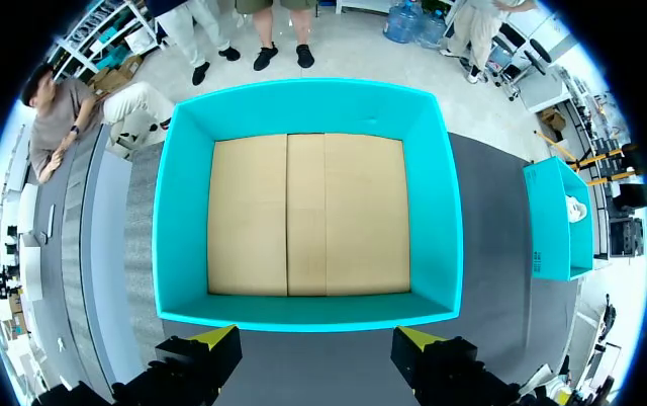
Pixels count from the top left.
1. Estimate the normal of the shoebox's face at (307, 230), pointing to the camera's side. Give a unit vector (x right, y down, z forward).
(0.04, -0.21, -0.98)
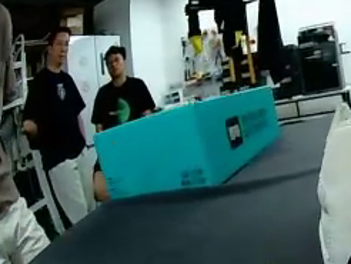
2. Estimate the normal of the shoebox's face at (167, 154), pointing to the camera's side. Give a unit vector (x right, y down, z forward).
(-0.59, 0.23, -0.77)
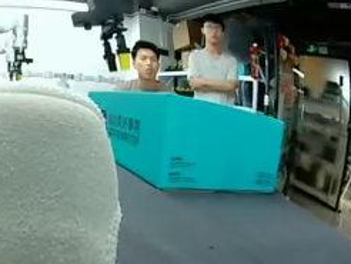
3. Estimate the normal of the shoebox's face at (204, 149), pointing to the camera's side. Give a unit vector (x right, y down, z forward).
(0.55, 0.16, -0.82)
